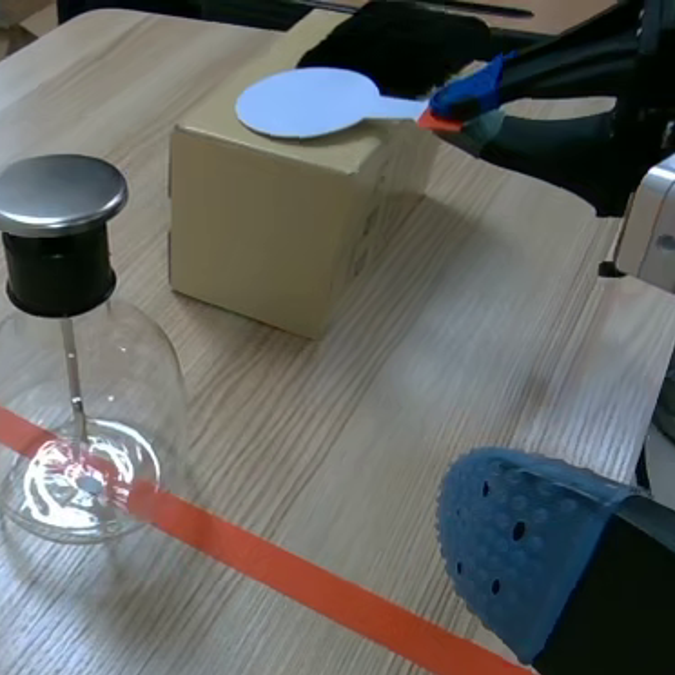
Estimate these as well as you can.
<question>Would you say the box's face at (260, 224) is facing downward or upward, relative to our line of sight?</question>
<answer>downward</answer>
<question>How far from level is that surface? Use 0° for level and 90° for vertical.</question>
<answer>89°</answer>
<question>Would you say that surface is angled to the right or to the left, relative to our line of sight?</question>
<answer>to the left</answer>
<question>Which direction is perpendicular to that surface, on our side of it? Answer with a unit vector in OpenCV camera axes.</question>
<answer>x=-0.35, y=0.60, z=-0.73</answer>
